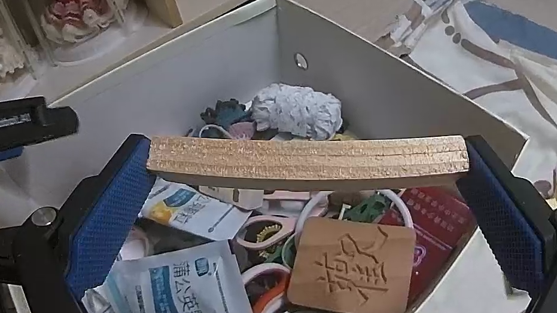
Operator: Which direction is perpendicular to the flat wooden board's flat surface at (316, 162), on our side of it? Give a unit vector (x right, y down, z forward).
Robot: (-0.09, -0.33, -0.94)
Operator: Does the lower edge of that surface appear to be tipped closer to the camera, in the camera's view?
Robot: yep
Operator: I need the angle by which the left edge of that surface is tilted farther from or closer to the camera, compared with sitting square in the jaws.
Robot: farther by 2°
